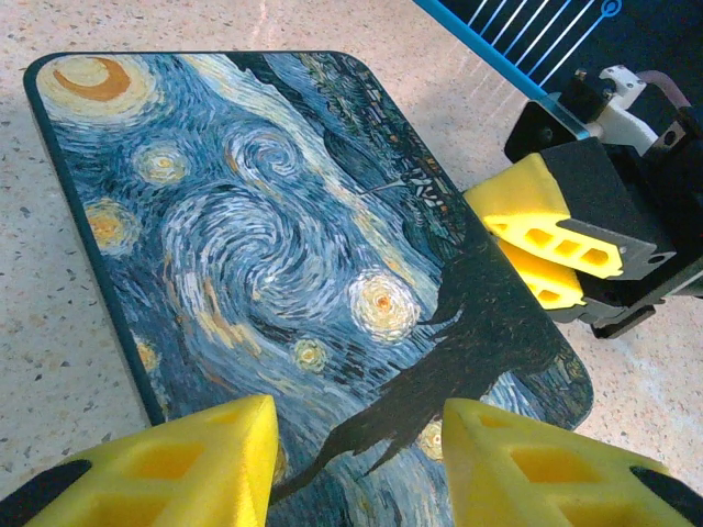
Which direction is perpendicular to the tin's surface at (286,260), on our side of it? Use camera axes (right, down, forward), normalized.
(0.36, -0.49, -0.79)
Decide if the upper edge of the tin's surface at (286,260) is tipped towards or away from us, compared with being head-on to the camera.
Away
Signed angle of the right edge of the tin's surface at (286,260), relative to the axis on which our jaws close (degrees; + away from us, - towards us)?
22
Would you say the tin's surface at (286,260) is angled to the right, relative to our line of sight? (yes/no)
Yes
